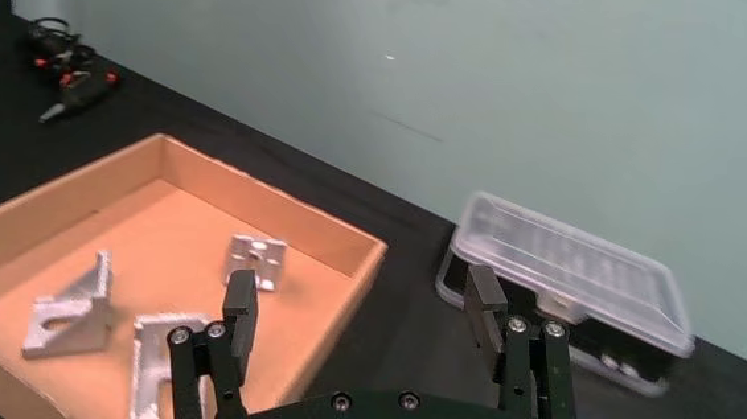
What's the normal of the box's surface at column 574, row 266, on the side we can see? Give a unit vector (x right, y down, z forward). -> x=0.26, y=-0.77, z=-0.58
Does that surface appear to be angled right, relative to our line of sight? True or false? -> true
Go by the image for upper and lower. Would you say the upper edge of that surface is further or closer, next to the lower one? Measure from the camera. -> further
